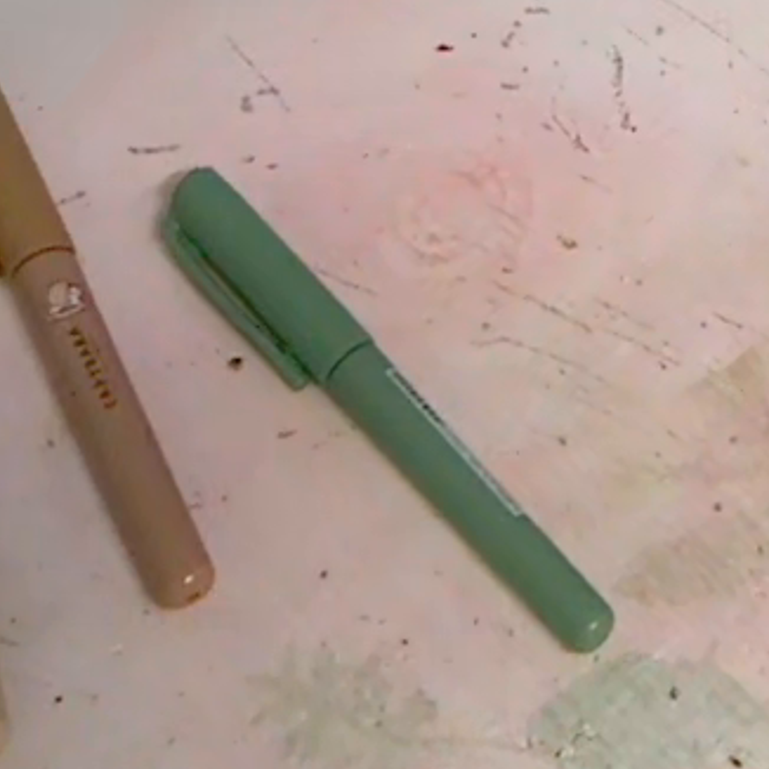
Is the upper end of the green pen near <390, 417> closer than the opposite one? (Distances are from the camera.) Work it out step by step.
Ends: upper <169, 187>; lower <604, 639>
Axis, lower to upper (right, down, forward): (-0.65, -0.67, 0.36)
Result: Nope
